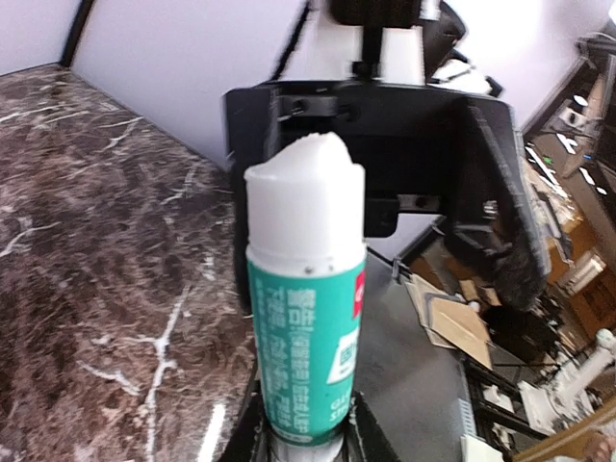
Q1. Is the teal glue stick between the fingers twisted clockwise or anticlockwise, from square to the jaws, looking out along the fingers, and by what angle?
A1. 0°

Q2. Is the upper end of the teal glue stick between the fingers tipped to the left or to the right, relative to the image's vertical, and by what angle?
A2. 0°

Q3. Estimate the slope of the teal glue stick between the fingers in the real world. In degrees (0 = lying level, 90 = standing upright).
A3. 52°

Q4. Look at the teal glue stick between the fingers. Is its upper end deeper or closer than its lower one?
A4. Closer

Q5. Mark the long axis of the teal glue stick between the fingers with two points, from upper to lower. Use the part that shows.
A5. column 305, row 134 and column 307, row 460

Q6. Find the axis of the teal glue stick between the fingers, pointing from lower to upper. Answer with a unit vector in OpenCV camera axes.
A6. [-0.01, -0.95, -0.33]

